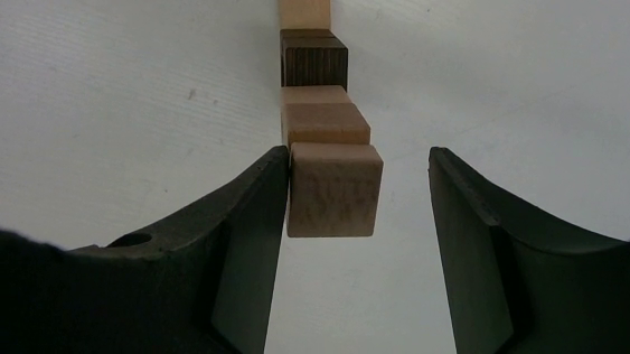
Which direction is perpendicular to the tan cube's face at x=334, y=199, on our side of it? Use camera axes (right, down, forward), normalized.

x=0.11, y=0.44, z=-0.89

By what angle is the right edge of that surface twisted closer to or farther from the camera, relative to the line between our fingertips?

farther by 13°

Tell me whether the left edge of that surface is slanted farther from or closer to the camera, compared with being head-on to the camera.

closer

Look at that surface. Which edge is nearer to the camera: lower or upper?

upper

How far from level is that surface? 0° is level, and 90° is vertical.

1°

